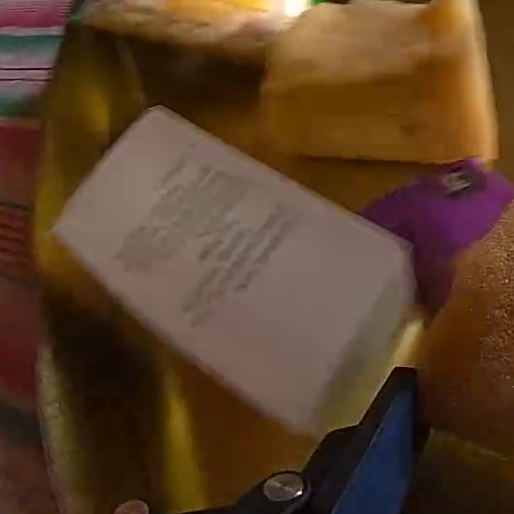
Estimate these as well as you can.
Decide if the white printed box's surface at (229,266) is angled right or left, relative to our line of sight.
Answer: Left.
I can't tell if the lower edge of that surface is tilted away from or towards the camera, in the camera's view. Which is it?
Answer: Towards.
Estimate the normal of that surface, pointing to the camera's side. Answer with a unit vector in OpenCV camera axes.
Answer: [-0.27, -0.46, -0.85]
